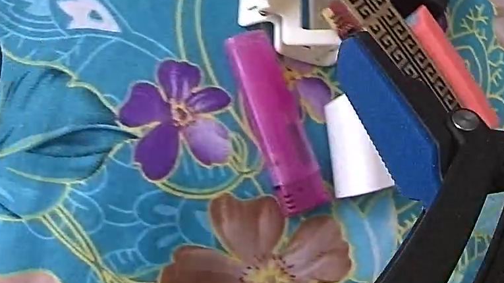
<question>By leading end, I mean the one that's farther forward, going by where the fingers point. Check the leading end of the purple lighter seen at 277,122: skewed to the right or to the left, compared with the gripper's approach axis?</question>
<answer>Left.</answer>
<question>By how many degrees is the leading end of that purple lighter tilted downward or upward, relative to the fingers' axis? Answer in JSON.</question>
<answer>{"direction": "up", "degrees": 36}</answer>
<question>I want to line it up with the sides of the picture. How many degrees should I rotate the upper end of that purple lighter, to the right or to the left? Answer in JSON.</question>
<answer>{"turn": "right", "degrees": 19}</answer>
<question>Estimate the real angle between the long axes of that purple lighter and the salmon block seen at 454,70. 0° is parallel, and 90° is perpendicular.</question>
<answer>14°.</answer>
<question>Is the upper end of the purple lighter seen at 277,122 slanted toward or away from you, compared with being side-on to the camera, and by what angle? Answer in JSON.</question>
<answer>{"direction": "away", "degrees": 4}</answer>
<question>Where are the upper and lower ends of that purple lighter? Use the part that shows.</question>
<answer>245,32 and 308,211</answer>
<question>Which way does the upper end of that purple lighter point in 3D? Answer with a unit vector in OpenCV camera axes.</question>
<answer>(-0.32, -0.95, 0.04)</answer>
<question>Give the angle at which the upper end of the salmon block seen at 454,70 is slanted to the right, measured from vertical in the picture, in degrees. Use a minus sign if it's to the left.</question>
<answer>-36</answer>
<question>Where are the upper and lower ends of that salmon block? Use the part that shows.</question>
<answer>411,13 and 493,128</answer>
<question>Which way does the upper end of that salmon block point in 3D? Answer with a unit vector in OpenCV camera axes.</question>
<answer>(-0.53, -0.85, 0.00)</answer>
